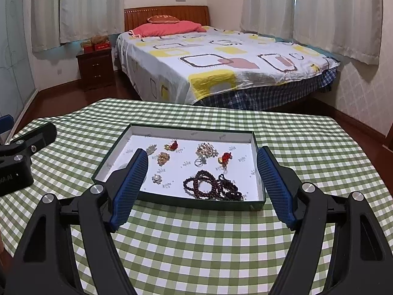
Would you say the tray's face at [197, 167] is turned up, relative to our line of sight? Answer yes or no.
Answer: yes
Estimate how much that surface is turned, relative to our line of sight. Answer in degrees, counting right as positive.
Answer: -1
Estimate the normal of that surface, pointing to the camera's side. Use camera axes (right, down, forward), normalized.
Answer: (-0.02, -0.76, -0.65)
